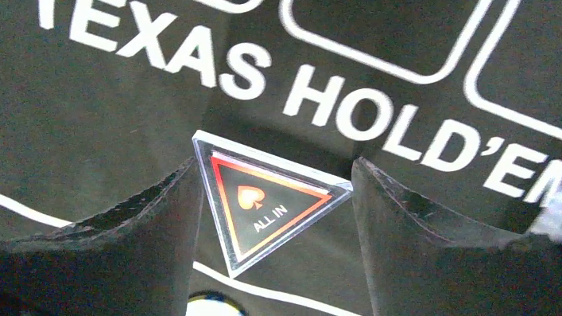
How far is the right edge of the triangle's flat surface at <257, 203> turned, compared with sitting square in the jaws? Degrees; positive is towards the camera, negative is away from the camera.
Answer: 4
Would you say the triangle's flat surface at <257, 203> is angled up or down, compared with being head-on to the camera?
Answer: Down
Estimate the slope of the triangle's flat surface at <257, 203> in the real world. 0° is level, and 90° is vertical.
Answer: 1 degree
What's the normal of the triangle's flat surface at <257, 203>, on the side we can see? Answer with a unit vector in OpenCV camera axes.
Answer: [-0.07, 0.43, -0.90]
